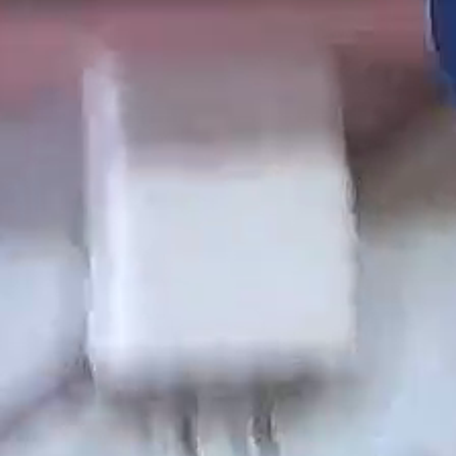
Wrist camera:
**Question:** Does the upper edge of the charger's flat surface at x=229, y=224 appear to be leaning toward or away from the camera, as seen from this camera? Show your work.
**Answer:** Normal (right, down, forward): x=0.22, y=-0.17, z=-0.96
Result: Away

